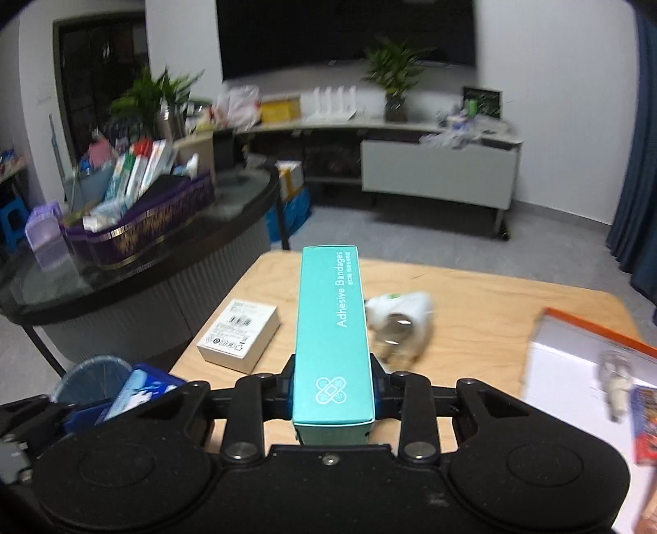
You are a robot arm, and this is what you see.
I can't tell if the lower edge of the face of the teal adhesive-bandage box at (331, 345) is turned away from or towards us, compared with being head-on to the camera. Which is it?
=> towards
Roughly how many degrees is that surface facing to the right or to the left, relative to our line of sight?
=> 0°
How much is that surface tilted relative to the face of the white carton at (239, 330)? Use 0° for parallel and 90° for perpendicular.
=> 9°
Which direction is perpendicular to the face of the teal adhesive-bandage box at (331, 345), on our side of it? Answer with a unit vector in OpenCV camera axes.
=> (-0.01, -0.74, -0.67)
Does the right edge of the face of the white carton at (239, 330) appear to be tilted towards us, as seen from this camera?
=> yes
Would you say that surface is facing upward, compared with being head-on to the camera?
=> yes
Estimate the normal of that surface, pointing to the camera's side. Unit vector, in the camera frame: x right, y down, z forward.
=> (-0.07, -0.82, -0.56)
